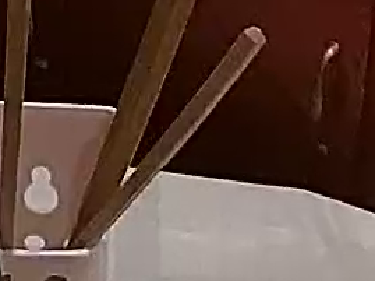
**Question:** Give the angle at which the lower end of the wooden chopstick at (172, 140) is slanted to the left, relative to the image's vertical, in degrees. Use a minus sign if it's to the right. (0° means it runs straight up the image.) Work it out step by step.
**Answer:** Ends: lower (81, 248); upper (260, 29)
Result: 39

